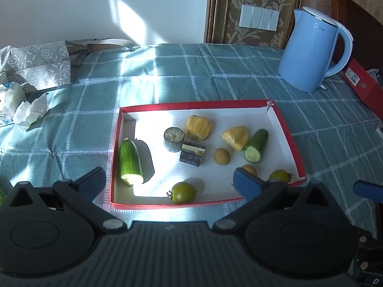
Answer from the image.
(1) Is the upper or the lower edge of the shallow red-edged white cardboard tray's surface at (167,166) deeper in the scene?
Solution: The upper edge
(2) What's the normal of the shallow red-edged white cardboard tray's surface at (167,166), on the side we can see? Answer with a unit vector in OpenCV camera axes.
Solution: x=0.10, y=-0.56, z=-0.83
